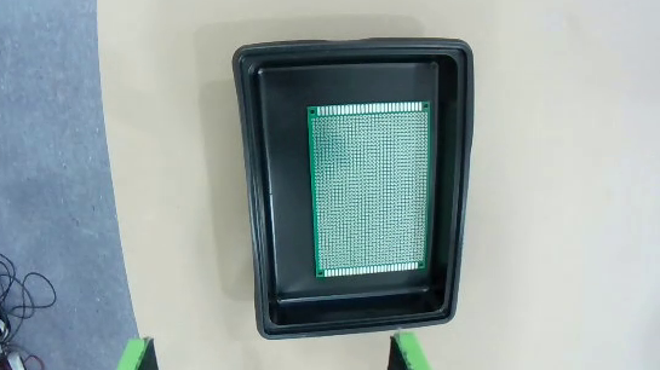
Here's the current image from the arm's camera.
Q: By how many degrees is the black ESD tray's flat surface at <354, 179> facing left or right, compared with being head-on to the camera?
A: right by 10°
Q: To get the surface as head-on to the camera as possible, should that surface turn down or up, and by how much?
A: turn it up by 17°
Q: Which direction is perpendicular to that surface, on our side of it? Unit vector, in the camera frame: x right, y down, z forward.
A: x=0.11, y=0.29, z=-0.95
